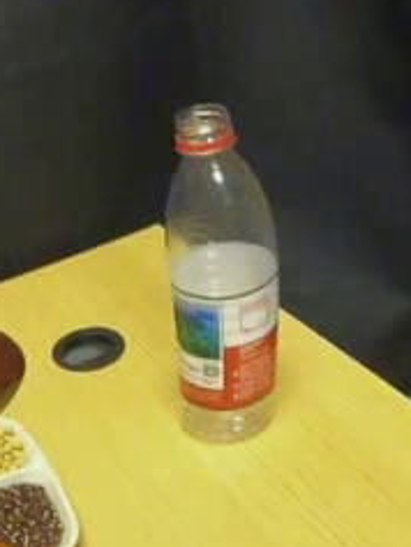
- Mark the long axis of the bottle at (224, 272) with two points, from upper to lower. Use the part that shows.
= (202, 103) and (228, 442)
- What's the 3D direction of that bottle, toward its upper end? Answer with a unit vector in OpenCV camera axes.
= (-0.09, -0.91, -0.41)
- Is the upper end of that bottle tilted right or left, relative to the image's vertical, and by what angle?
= 4° left.
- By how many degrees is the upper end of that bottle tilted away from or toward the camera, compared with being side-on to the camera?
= 26° toward the camera.
